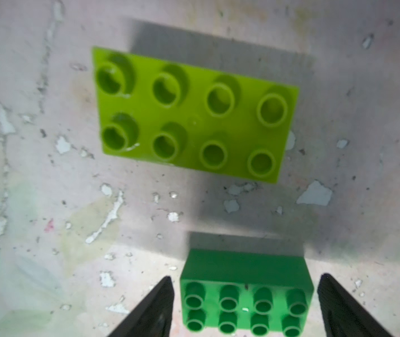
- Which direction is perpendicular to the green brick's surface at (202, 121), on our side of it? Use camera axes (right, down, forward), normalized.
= [-0.22, 0.33, -0.92]
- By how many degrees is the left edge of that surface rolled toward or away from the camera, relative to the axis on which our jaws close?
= 0 degrees
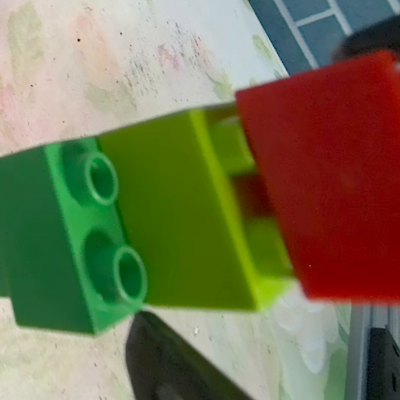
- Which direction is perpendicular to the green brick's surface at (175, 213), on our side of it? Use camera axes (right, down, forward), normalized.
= [-0.32, 0.15, -0.94]
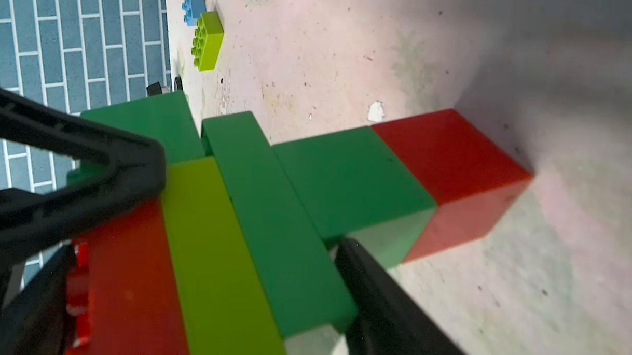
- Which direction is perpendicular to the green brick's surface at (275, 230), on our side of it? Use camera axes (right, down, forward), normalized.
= [0.27, -0.62, -0.74]
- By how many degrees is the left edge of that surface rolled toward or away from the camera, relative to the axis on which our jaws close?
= 4 degrees toward
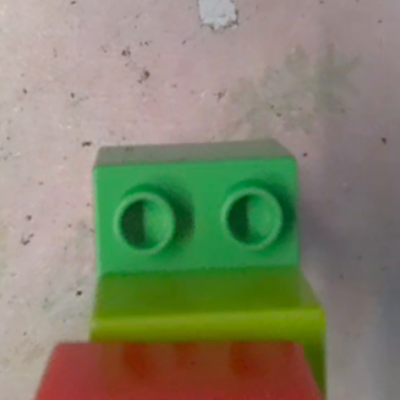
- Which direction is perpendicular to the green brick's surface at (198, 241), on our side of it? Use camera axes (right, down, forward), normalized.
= [0.06, 0.09, -0.99]
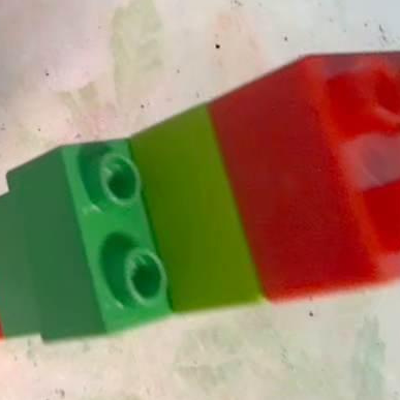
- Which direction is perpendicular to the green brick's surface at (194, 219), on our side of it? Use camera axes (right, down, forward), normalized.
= [-0.63, 0.12, -0.76]
